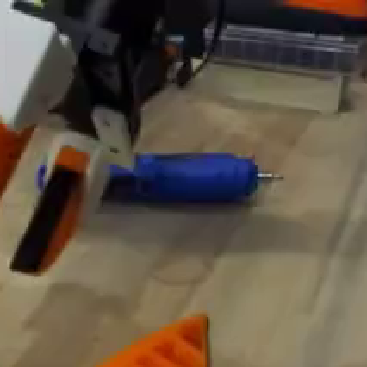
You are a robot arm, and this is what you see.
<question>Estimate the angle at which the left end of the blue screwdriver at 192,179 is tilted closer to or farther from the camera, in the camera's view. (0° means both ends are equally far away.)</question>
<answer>1° closer</answer>
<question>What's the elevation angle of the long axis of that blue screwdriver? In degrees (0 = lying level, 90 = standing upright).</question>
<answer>2°</answer>
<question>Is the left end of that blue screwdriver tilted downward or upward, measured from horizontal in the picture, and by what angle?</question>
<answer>0°</answer>
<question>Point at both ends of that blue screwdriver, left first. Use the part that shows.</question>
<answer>103,179 and 279,178</answer>
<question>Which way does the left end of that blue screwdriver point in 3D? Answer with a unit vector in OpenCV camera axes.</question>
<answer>[-1.00, 0.01, 0.00]</answer>
